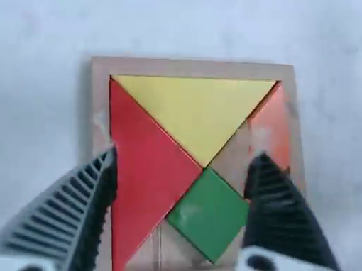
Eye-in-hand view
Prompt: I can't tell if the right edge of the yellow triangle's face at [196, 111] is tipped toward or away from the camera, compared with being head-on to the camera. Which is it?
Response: Away from the camera

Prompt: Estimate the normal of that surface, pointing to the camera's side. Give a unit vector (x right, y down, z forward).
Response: x=0.33, y=-0.05, z=-0.94

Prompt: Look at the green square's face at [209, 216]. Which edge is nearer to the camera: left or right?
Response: The left edge

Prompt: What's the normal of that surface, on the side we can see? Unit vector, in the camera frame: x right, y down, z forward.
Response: x=0.34, y=0.00, z=-0.94

